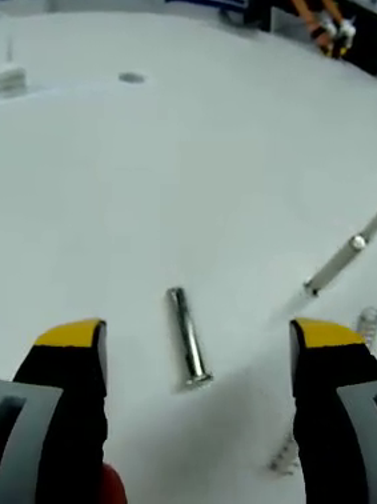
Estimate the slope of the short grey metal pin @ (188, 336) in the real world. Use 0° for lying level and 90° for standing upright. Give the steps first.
Ends: upper (176, 287); lower (200, 385)
Axis, lower to upper (right, down, forward): [-0.22, -0.84, 0.50]
Up: [0.23, -0.55, -0.81]
Result: 1°
